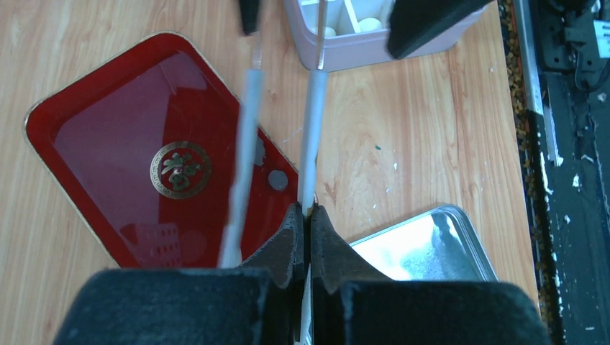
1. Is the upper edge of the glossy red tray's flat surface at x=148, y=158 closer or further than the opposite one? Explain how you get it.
Normal (right, down, forward): (0.07, -0.21, -0.97)
Result: Further
